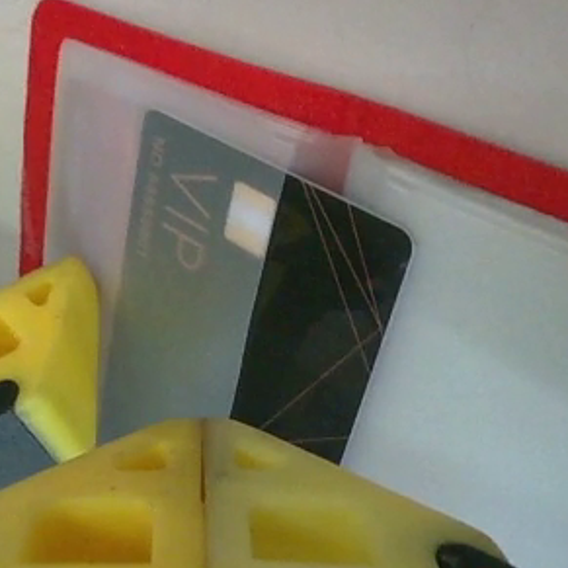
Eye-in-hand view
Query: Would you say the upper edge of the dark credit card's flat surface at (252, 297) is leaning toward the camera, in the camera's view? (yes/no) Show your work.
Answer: Normal (right, down, forward): (-0.56, 0.30, -0.78)
Result: yes
